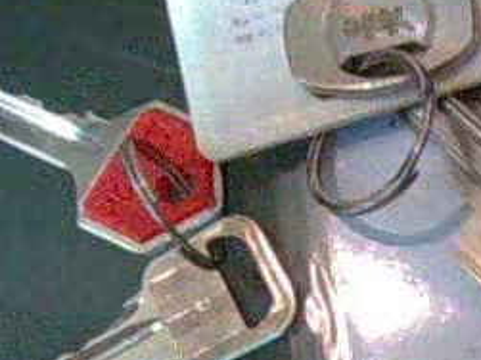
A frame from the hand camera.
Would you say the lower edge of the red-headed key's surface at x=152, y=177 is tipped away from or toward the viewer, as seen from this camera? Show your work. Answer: Normal (right, down, forward): [-0.41, -0.32, -0.85]
Result: toward the viewer
